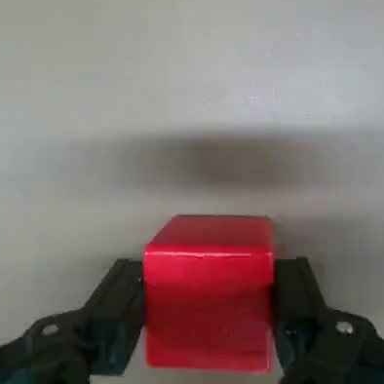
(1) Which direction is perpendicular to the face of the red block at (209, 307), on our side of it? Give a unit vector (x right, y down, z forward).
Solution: (-0.16, 0.17, -0.97)
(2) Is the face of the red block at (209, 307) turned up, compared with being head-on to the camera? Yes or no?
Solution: No.
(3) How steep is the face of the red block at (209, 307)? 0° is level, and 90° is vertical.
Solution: 1°.
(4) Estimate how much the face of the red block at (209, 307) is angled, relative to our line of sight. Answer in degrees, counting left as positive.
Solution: 7
